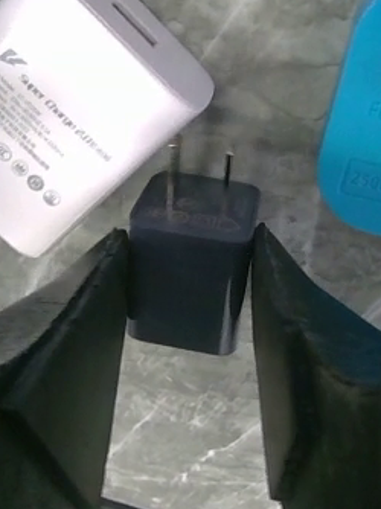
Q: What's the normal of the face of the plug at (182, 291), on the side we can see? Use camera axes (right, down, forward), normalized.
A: [-0.20, 0.54, -0.82]
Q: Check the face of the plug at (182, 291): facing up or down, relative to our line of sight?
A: down
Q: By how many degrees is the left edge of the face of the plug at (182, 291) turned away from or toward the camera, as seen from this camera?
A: 15 deg away from the camera
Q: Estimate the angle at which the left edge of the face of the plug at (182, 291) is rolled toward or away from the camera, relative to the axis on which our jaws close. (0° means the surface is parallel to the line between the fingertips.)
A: 9 deg away from the camera
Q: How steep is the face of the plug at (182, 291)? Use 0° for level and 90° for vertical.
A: 1 deg
